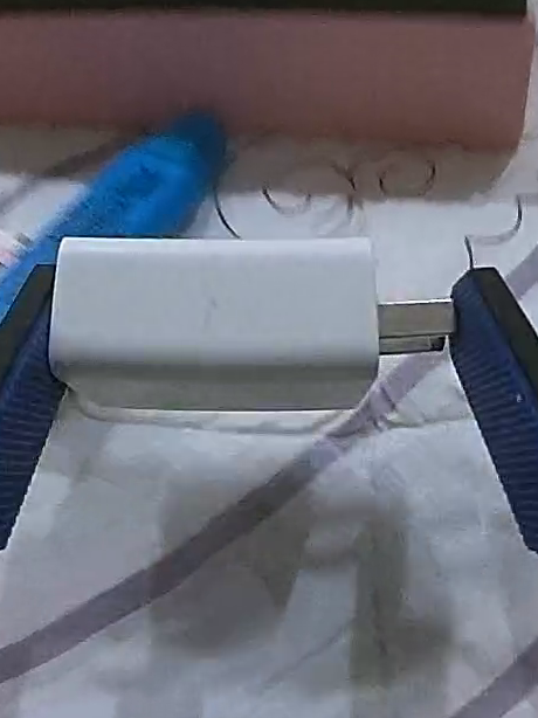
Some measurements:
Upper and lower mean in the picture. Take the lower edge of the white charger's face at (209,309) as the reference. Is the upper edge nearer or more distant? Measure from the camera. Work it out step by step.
Normal (right, down, forward): x=-0.04, y=-0.21, z=-0.98
Result: more distant

